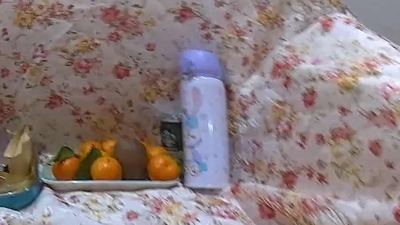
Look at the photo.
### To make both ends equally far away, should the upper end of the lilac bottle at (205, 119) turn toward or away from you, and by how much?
Turn it 10° toward me.

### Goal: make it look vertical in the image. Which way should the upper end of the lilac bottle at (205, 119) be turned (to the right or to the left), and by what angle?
Turn it 4° to the right.

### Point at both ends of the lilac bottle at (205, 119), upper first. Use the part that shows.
(198, 48) and (207, 191)

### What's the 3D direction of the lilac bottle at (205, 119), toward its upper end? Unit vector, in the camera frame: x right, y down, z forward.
(-0.04, -0.98, 0.19)

